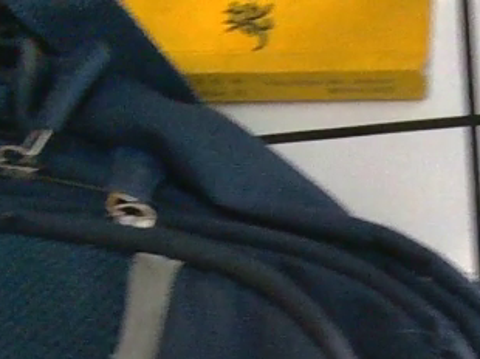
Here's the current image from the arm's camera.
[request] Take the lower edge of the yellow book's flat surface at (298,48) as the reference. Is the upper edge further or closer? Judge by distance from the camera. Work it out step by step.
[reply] Normal (right, down, forward): [-0.27, -0.50, -0.82]
Result: further
